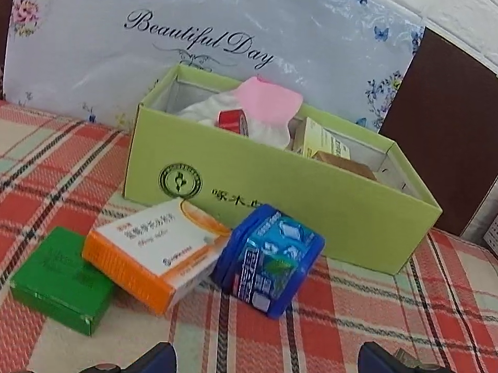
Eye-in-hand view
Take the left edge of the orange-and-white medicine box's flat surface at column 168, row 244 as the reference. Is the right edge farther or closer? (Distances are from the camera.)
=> farther
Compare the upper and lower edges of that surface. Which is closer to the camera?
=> lower
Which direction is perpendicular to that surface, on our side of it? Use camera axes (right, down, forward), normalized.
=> (0.46, -0.84, -0.30)
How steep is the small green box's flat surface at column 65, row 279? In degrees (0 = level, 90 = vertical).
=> 1 deg
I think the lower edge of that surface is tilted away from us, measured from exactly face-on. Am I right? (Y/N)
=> N
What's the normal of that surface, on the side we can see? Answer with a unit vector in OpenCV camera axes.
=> (0.32, -0.81, -0.50)
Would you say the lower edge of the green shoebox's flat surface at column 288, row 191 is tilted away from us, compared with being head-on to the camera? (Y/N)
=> Y
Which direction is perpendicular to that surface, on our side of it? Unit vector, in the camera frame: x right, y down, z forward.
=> (-0.03, 0.52, -0.86)
